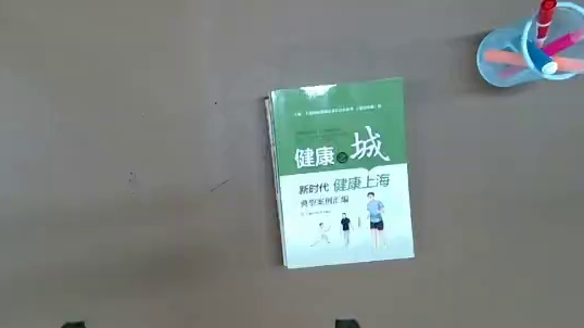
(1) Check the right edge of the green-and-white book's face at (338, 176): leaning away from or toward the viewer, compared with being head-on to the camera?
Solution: Away.
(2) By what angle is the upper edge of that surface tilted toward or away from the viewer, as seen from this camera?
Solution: 5° toward.
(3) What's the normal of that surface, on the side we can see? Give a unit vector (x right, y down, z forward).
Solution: (0.14, 0.06, -0.99)
